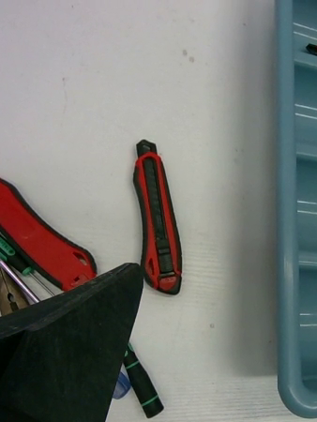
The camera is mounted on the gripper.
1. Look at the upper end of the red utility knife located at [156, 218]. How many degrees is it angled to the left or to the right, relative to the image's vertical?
Left by 9 degrees.
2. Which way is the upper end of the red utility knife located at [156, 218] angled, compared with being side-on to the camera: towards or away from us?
Away.
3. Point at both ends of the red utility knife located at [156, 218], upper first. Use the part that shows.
[143, 140] and [169, 295]
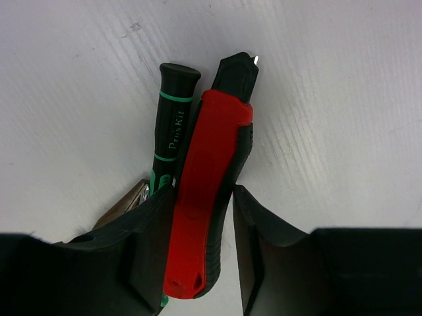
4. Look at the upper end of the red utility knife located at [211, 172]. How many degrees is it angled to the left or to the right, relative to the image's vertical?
Right by 13 degrees.
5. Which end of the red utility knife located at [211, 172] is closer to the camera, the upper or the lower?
Upper.
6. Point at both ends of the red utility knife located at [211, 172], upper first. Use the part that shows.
[240, 51] and [182, 298]
